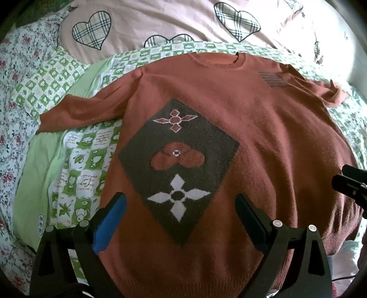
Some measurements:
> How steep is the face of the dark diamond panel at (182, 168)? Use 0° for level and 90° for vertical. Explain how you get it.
Normal (right, down, forward): [-0.07, -0.61, -0.79]
Up: [-0.08, -0.60, -0.80]
Result: 1 deg
